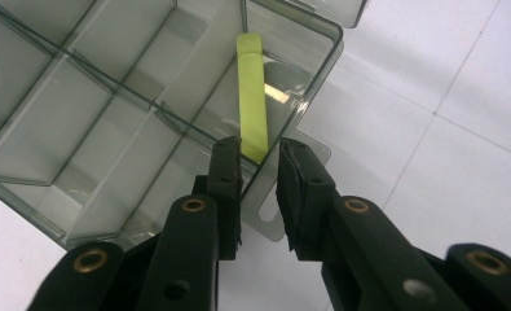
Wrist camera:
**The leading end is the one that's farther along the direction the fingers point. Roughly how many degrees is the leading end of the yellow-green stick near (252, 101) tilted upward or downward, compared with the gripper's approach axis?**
Up by 62°

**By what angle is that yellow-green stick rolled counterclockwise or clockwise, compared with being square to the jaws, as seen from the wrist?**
CCW by 2°

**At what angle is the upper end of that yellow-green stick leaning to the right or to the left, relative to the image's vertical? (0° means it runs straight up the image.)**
Left by 2°

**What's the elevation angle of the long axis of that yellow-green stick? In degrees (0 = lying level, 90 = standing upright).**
1°

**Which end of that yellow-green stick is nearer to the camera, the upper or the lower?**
Lower

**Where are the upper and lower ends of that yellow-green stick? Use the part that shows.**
(249, 32) and (254, 164)

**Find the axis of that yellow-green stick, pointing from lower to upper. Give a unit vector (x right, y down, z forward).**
[-0.04, -0.99, 0.17]

